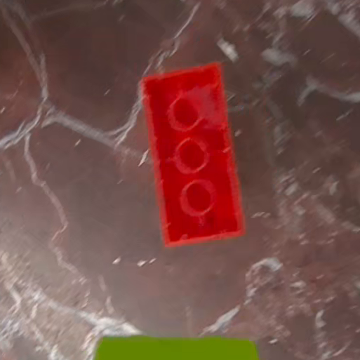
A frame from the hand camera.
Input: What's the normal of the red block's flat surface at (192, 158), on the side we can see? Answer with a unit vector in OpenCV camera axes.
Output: x=0.00, y=-0.02, z=-1.00
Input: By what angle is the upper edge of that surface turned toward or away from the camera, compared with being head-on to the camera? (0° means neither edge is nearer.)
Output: Away from the camera by 4°.
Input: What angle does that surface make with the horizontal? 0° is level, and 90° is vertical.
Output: 3°.
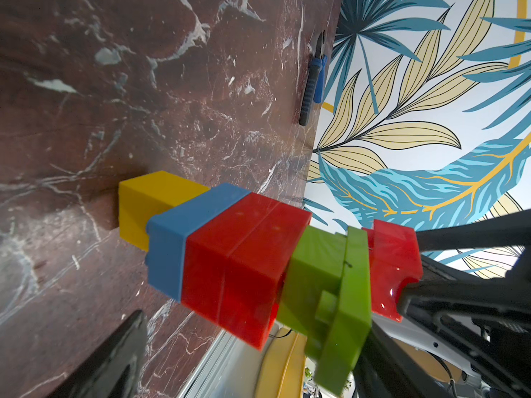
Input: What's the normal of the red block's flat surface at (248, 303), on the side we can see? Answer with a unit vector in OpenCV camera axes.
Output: x=-0.32, y=0.23, z=-0.92
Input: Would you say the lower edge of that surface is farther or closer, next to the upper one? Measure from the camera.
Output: Farther.
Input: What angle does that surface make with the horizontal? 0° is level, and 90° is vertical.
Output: 88°.
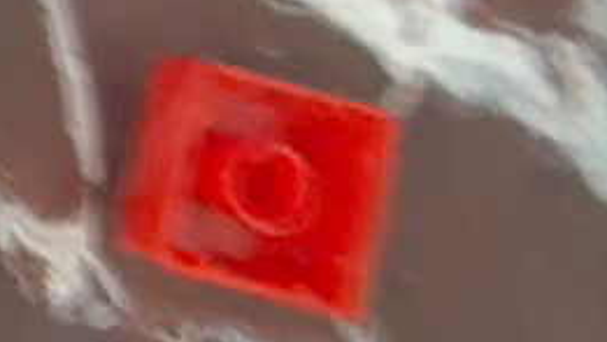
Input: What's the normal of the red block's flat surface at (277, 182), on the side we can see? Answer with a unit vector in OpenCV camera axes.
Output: x=0.30, y=0.06, z=-0.95
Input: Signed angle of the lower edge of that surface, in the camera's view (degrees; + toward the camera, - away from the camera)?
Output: -4
